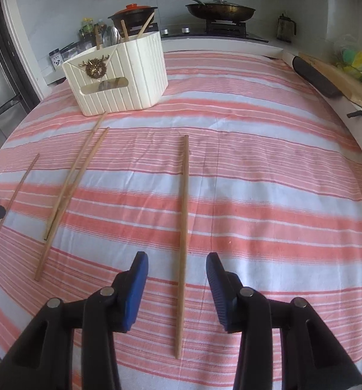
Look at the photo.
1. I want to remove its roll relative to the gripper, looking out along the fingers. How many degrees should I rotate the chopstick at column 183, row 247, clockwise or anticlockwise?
turn it 4 degrees anticlockwise
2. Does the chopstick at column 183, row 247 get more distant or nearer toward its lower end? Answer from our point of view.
nearer
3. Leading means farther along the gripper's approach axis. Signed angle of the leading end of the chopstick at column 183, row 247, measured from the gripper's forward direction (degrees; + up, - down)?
46
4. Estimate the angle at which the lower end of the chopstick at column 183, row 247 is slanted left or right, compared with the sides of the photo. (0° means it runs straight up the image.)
2 degrees left
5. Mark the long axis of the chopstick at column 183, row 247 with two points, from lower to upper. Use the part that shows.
column 177, row 358 and column 186, row 135
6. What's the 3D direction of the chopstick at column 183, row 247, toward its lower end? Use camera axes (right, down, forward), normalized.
(-0.04, 0.83, -0.55)
